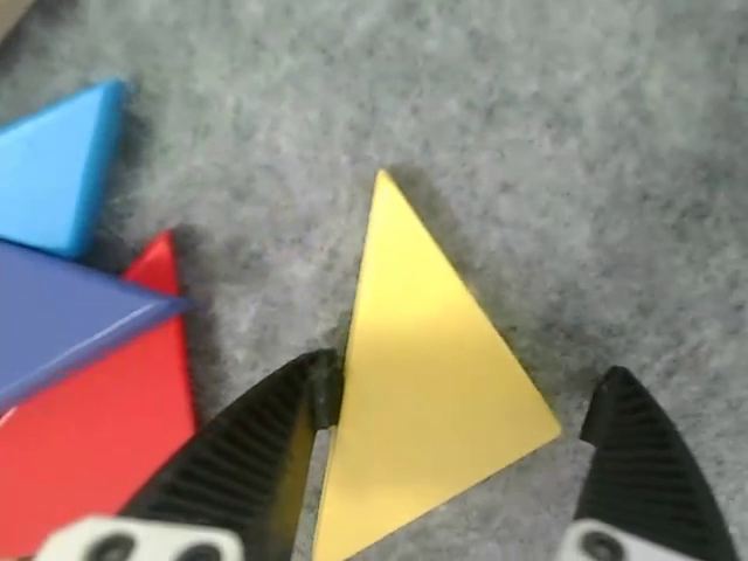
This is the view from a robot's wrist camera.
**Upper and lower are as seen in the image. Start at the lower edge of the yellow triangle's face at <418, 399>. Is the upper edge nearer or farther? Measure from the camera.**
nearer

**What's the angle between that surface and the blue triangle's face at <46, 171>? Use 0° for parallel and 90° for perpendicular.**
2°

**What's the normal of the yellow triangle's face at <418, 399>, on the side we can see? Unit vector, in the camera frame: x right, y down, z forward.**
(0.02, 0.39, -0.92)

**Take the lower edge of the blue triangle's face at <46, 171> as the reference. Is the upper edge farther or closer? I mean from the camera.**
closer

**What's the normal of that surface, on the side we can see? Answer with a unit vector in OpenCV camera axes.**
(0.05, 0.40, -0.92)

